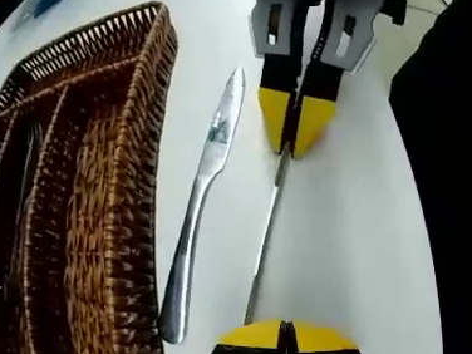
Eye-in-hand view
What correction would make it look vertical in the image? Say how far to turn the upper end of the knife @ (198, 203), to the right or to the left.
turn it left by 16 degrees
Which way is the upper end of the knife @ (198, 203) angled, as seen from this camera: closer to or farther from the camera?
farther
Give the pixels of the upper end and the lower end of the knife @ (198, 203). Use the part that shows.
(245, 68) and (168, 342)
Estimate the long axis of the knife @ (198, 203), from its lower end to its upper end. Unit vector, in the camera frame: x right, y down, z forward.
[0.24, -0.90, 0.36]
